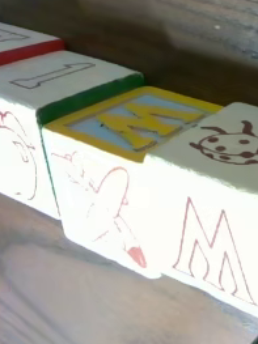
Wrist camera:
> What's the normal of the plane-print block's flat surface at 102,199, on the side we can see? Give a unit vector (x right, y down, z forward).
[-0.74, 0.39, -0.55]
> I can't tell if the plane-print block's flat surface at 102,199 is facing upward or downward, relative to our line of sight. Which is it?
Down.
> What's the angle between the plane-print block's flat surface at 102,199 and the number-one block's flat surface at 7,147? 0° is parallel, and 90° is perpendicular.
1 deg.
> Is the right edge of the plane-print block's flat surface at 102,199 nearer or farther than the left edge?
Nearer.
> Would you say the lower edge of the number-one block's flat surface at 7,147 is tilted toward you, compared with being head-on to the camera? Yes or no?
No.
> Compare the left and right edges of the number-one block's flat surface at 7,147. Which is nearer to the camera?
Right.
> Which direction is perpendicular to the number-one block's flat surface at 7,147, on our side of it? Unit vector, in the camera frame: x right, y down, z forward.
[-0.72, 0.40, -0.57]
